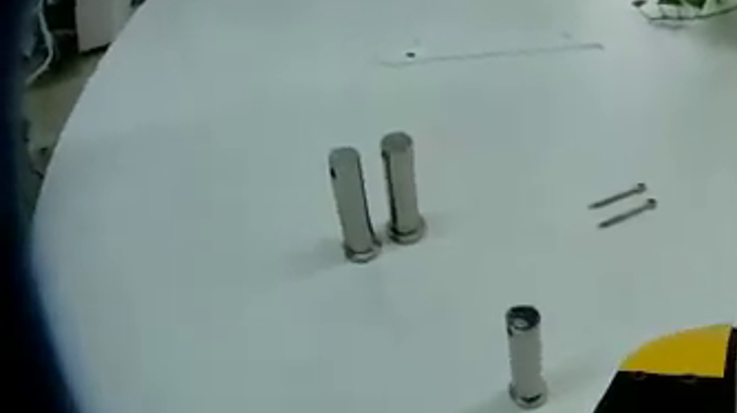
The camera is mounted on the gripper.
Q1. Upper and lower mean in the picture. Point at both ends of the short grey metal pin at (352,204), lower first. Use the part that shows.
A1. (364,261) and (343,147)

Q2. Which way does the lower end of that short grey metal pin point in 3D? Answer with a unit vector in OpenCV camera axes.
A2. (0.12, 0.77, 0.62)

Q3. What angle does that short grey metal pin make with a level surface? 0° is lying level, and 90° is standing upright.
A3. 89°

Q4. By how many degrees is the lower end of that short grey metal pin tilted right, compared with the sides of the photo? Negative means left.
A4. 11

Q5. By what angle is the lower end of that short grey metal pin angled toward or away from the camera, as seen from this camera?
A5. 39° away from the camera

